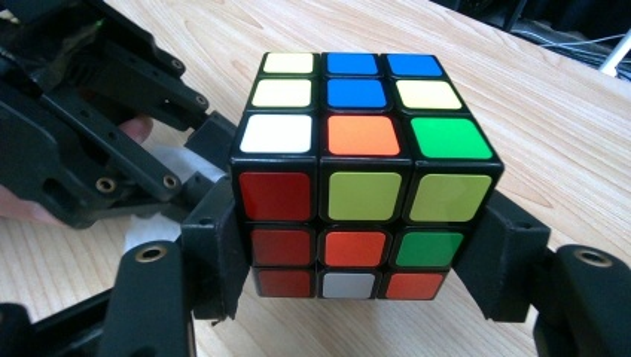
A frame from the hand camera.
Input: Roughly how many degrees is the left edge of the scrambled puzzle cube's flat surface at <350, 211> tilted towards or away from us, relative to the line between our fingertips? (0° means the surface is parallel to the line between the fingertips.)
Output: 0°
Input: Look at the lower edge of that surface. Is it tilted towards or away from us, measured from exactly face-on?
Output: away
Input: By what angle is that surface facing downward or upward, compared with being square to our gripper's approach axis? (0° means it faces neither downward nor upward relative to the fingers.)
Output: down by 23°
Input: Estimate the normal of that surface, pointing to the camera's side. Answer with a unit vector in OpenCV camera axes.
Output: x=0.00, y=0.65, z=-0.76
